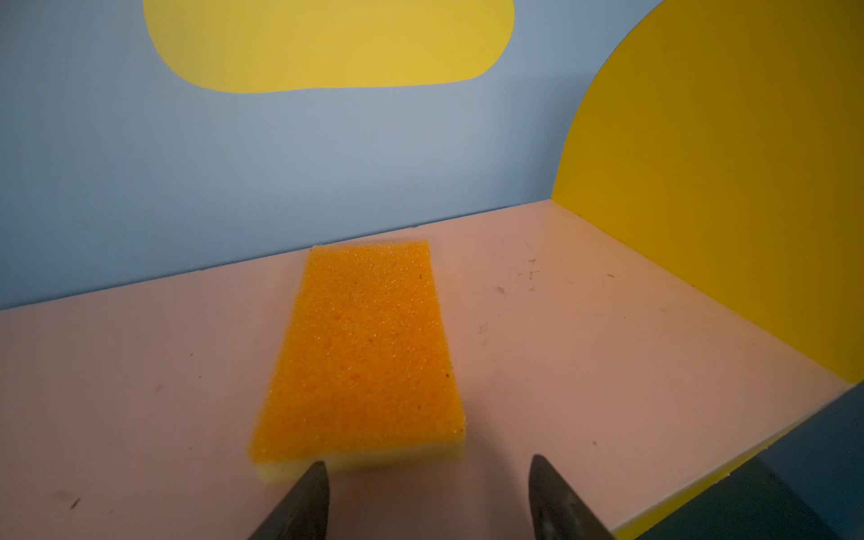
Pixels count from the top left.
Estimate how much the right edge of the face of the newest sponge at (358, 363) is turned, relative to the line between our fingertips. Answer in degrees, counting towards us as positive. 0
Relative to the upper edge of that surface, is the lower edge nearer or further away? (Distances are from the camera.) Nearer
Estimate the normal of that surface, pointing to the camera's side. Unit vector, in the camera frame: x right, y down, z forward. (0.02, -0.82, -0.57)
